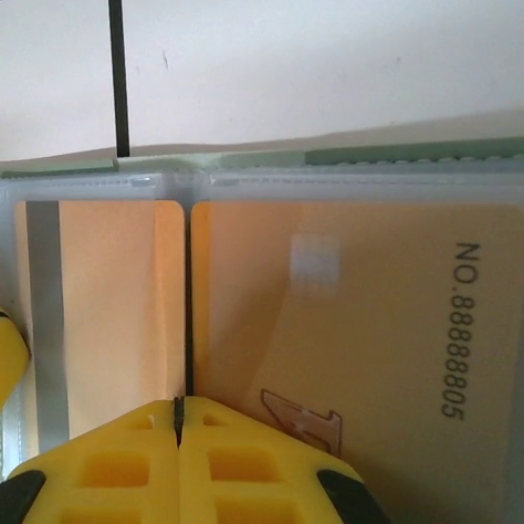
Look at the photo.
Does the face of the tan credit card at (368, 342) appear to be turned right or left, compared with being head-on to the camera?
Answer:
left
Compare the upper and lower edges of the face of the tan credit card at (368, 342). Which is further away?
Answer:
the lower edge
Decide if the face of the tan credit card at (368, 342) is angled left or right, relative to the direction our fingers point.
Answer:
left
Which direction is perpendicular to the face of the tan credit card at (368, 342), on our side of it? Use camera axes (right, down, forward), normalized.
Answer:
[-0.46, 0.10, -0.88]
